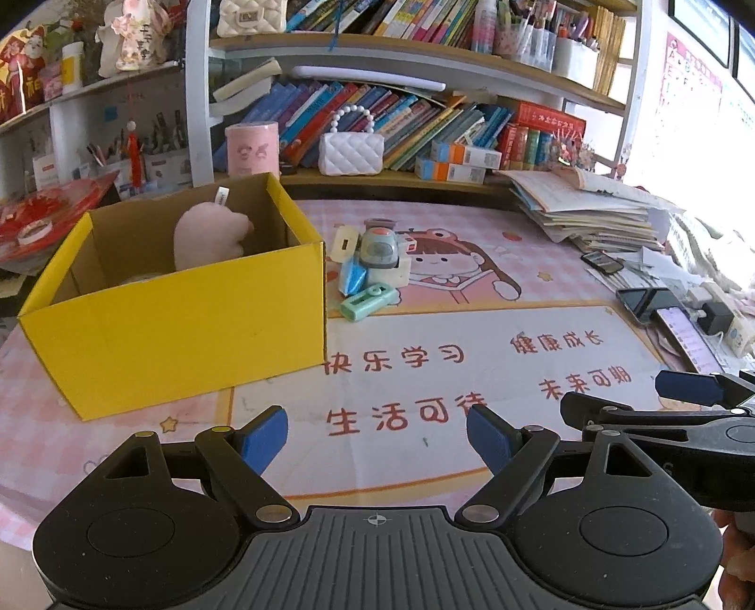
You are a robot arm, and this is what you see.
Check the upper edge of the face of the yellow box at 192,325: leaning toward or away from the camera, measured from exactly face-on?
toward
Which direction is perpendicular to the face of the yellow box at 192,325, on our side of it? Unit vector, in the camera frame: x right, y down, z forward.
[0.43, 0.57, -0.70]
